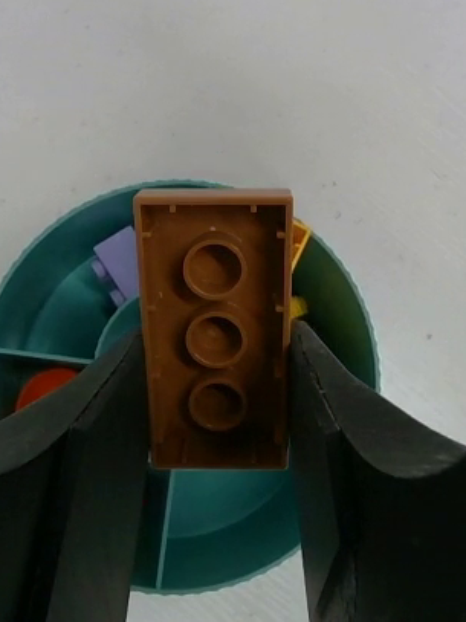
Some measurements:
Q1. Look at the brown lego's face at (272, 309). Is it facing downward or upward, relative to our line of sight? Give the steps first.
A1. Normal (right, down, forward): (0.03, 0.32, -0.95)
Result: down

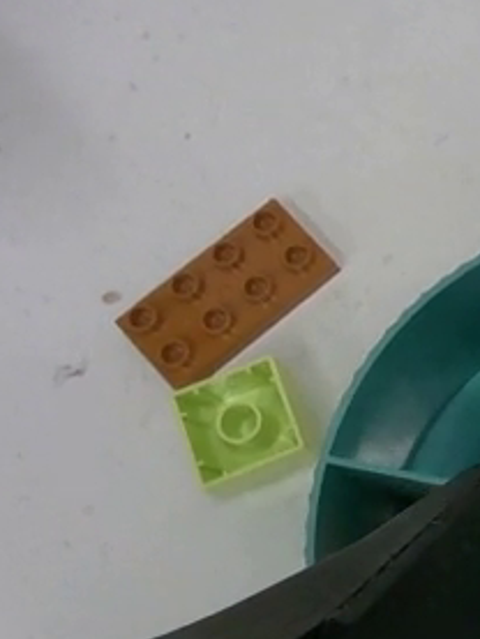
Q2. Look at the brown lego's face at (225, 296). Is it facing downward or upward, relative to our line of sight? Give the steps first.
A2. Normal (right, down, forward): (-0.33, -0.30, -0.89)
Result: up

